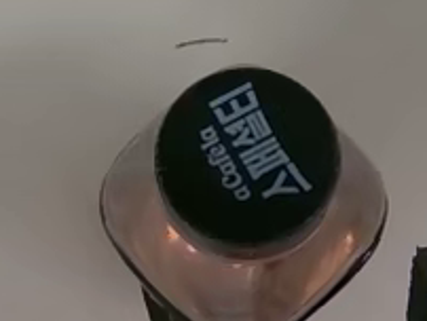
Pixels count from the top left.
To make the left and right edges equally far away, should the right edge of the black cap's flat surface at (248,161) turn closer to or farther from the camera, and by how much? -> turn it 2 degrees closer to the camera
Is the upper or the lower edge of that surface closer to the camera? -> the lower edge
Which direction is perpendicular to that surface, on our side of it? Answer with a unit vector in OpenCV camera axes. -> x=-0.01, y=-0.23, z=-0.97
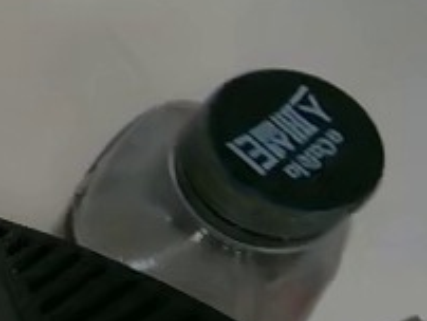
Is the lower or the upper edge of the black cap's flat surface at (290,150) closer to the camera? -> the lower edge
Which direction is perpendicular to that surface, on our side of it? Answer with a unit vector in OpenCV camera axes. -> x=0.36, y=-0.46, z=-0.81
